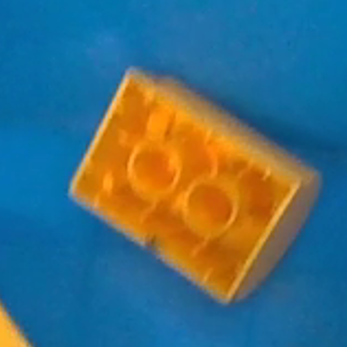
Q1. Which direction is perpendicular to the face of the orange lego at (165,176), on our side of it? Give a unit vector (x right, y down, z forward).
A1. [-0.28, -0.03, -0.96]

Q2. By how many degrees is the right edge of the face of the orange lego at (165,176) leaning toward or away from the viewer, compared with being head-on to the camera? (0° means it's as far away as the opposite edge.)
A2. 17 deg toward

